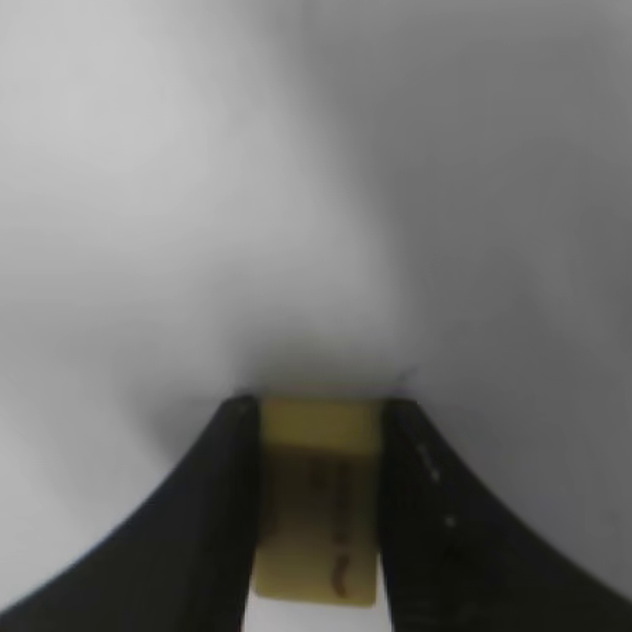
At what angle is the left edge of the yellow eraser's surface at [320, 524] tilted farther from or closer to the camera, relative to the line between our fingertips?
7 degrees farther

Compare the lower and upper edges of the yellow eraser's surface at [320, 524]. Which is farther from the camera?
lower

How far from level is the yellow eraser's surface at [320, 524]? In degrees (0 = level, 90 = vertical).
5 degrees

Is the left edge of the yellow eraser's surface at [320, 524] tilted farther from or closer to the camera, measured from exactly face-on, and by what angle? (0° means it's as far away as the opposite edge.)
8 degrees farther

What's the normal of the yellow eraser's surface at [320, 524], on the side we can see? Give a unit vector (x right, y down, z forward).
[-0.11, 0.37, -0.92]

